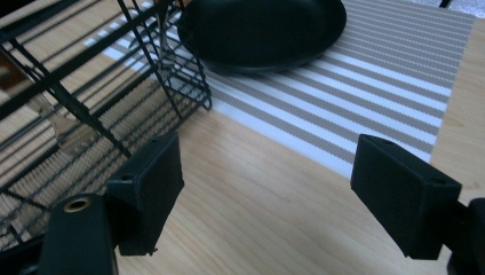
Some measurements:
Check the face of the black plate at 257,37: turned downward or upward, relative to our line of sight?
Up.
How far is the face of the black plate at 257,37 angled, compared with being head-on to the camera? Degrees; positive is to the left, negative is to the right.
4
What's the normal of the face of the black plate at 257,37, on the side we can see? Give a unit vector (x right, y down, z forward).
[-0.08, -0.56, -0.82]
